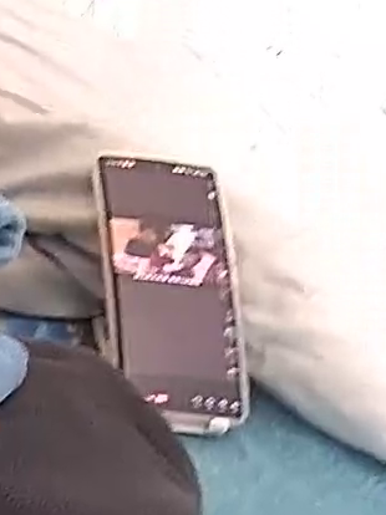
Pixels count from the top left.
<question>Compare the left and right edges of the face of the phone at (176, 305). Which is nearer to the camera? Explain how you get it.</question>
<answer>Normal (right, down, forward): x=0.23, y=-0.36, z=-0.90
Result: Left</answer>
